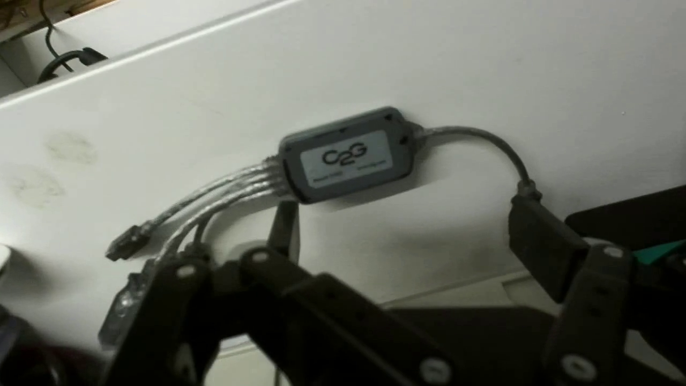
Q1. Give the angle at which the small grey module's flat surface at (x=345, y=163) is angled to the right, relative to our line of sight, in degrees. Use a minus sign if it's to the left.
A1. 3

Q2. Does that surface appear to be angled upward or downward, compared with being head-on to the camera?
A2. down

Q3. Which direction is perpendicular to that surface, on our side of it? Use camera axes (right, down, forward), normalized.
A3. x=0.05, y=0.39, z=-0.92

